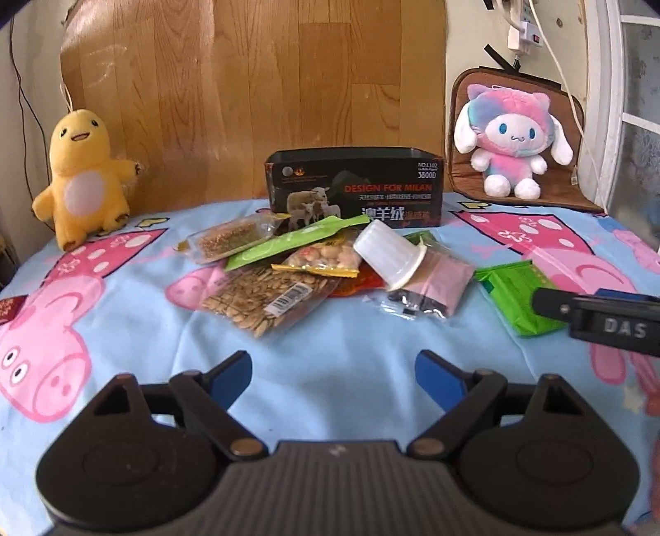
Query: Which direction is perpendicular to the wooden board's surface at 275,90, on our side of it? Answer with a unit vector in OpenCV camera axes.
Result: x=0.08, y=0.53, z=-0.84
